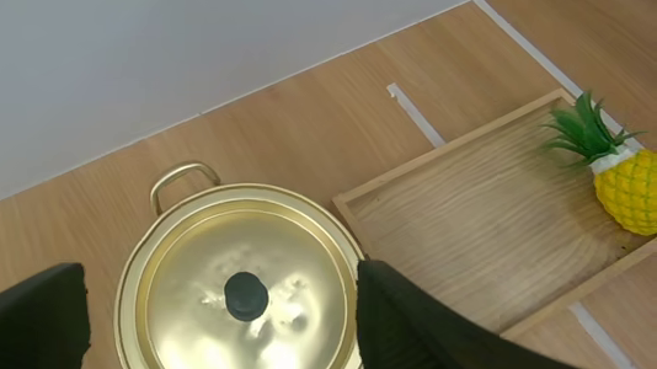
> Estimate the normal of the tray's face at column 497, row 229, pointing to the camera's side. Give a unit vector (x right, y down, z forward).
[0.09, -0.45, -0.89]
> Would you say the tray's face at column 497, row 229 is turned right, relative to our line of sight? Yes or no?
Yes.
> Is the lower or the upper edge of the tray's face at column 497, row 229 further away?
The upper edge.
